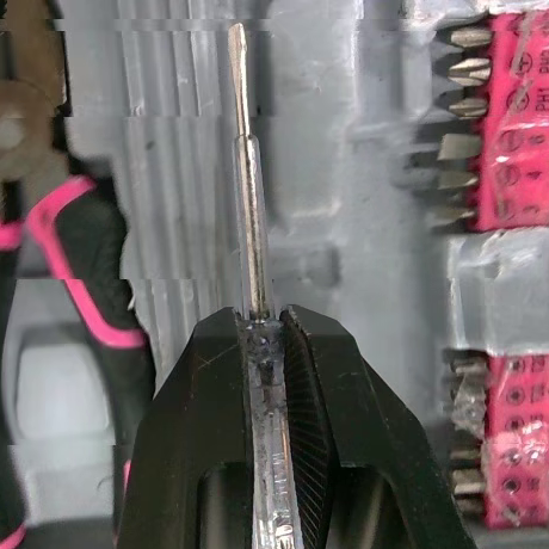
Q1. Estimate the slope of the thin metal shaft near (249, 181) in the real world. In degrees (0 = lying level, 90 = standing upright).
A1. 6°

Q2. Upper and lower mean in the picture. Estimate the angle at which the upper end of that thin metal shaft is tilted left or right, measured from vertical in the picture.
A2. 5° left

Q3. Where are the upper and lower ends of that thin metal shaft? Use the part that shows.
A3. (236, 24) and (261, 320)

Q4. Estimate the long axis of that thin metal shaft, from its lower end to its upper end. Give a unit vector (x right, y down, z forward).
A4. [-0.08, -1.00, -0.04]

